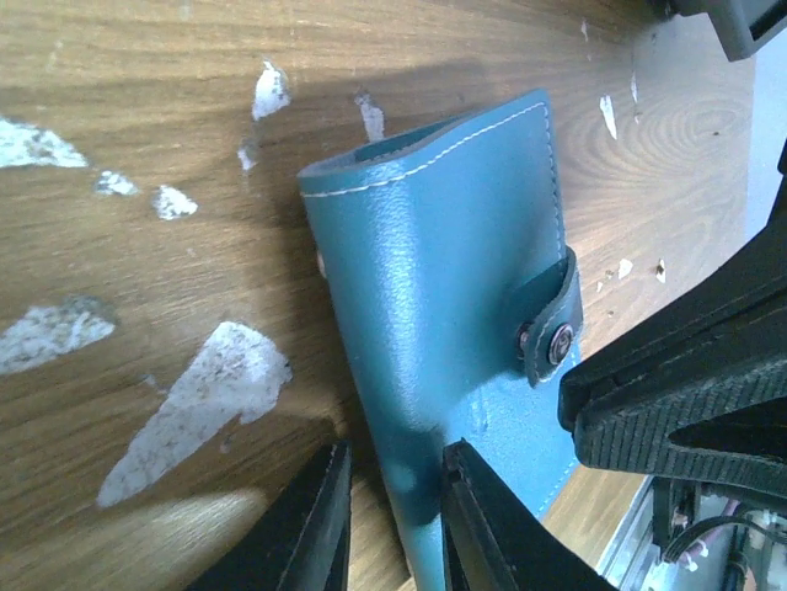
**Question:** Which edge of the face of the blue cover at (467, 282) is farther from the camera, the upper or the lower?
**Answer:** Lower.

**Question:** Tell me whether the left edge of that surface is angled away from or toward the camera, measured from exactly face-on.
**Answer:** Toward.

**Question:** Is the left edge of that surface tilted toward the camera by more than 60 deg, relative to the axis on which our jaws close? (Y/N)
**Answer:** N

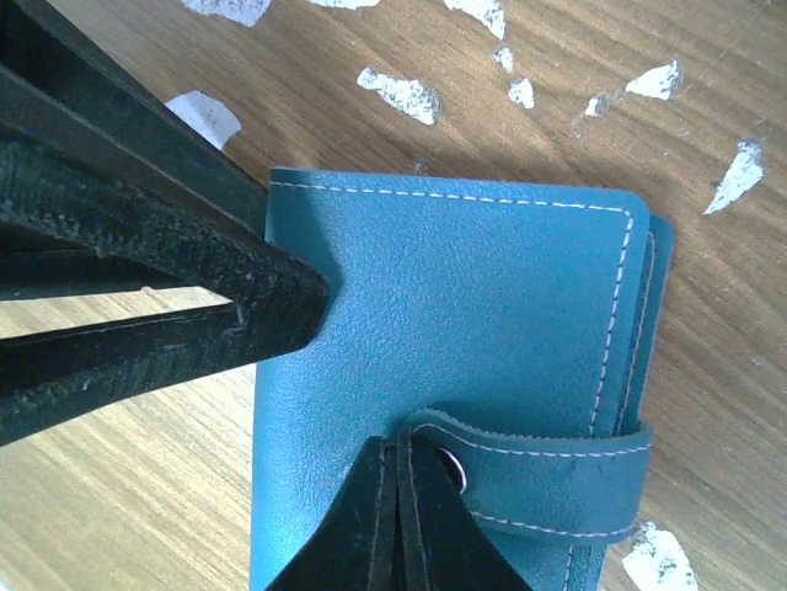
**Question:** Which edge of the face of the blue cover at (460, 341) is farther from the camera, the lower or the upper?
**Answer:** Lower.

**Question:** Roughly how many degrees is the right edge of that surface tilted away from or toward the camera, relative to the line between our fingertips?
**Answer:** 11 deg toward.

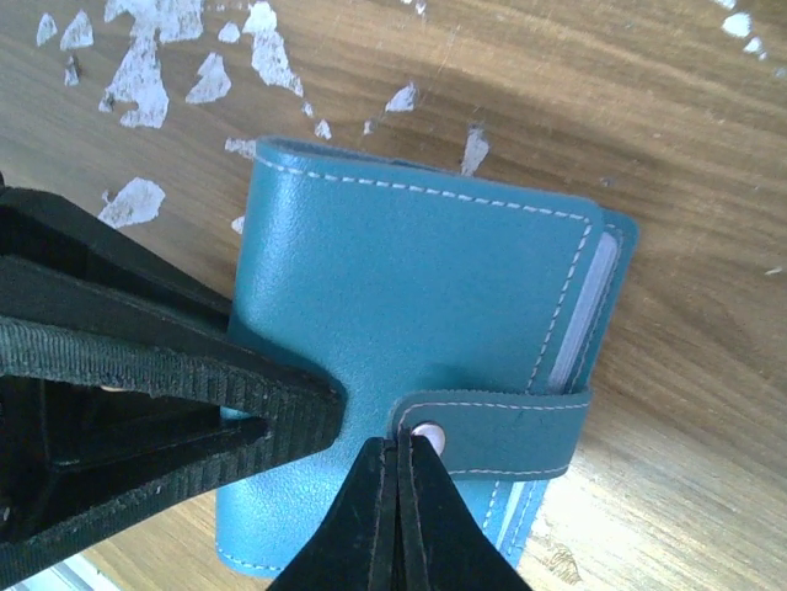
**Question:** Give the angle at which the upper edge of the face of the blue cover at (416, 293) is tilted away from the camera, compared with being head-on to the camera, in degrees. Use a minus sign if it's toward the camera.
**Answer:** -20

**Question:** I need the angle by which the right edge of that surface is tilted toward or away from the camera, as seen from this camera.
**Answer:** 2 deg away.

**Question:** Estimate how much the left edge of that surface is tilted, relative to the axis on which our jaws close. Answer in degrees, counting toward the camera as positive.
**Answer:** 0

